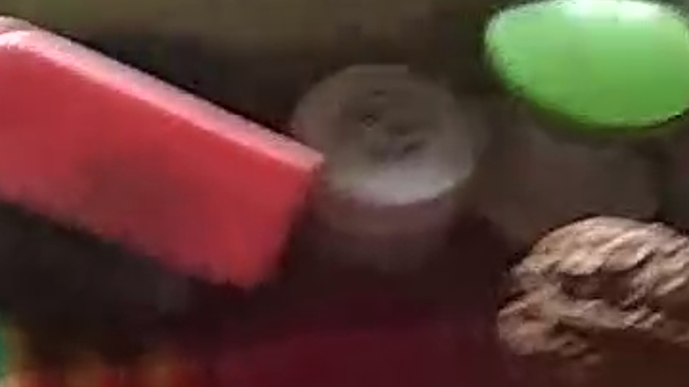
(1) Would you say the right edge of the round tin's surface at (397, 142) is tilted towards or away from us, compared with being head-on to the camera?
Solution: Away
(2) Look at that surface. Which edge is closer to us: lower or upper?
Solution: Lower
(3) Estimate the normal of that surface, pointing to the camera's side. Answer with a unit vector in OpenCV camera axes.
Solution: x=0.10, y=-0.61, z=-0.78
